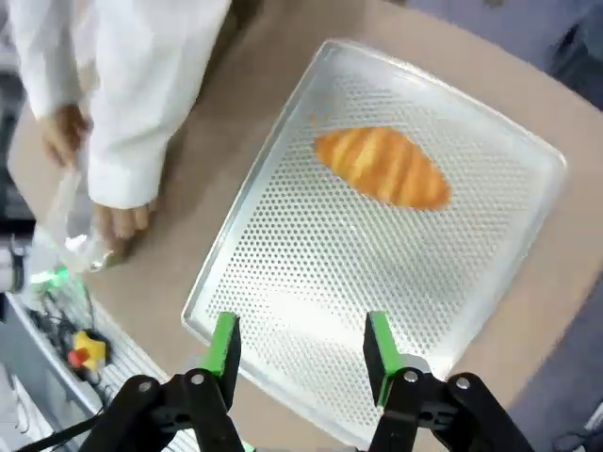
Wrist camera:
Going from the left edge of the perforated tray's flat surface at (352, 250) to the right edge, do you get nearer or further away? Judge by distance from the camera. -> nearer
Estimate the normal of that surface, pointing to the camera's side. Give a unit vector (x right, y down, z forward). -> [-0.36, -0.01, -0.93]
